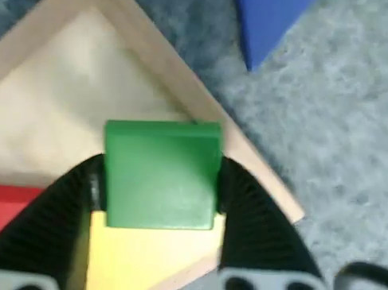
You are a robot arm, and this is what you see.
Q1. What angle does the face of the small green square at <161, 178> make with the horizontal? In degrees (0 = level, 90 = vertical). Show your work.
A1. Normal (right, down, forward): (0.07, 0.37, -0.92)
Up: (0.11, 0.45, -0.89)
Result: 5 degrees.

